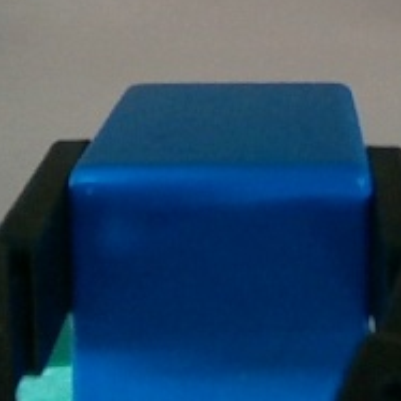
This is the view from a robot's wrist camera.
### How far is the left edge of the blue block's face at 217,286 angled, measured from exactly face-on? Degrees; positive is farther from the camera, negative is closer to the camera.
5

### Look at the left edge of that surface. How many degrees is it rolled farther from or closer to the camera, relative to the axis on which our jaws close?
0 deg.

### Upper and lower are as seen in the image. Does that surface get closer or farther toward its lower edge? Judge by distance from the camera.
Farther.

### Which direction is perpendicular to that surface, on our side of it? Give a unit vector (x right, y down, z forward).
(-0.10, 0.37, -0.93)

